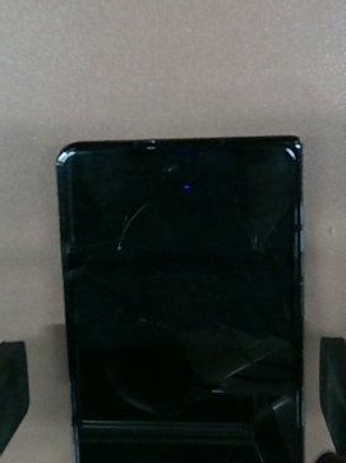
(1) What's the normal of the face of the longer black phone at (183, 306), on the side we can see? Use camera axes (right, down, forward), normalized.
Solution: x=-0.06, y=0.25, z=-0.97
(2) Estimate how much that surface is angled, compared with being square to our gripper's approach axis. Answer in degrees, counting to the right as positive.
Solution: 0
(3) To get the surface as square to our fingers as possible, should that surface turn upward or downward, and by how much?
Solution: turn it up by 1°
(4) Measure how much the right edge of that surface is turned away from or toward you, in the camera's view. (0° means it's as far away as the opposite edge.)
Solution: toward by 3°
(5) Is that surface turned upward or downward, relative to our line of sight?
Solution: down
